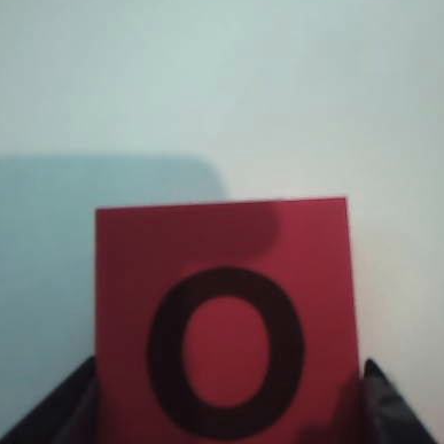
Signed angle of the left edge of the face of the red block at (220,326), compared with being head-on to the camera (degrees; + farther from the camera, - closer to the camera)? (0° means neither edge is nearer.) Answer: 4
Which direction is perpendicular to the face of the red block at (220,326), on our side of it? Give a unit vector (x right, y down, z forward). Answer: [-0.08, 0.02, -1.00]
